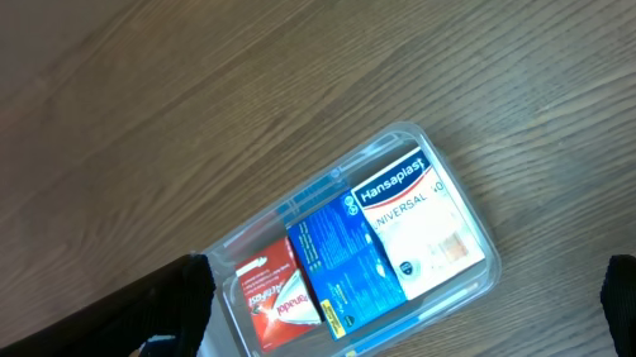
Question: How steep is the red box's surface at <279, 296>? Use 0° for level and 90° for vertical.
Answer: 3°

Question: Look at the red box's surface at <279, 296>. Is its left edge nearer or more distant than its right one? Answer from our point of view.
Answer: more distant

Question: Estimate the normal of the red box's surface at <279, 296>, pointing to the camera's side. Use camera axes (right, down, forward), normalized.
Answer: (-0.48, -0.04, -0.87)

